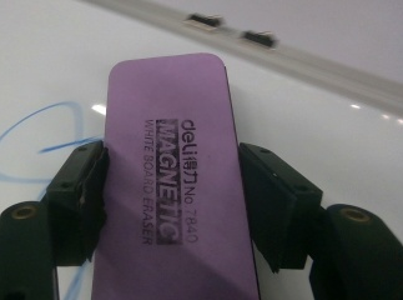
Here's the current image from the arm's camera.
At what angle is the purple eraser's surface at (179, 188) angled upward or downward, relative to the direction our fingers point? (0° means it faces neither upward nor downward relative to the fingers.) 39 degrees upward
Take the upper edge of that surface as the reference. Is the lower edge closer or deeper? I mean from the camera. closer
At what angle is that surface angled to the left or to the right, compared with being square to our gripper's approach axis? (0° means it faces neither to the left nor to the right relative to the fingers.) 10 degrees to the left
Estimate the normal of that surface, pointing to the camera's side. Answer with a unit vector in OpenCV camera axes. (0.07, -0.36, -0.93)
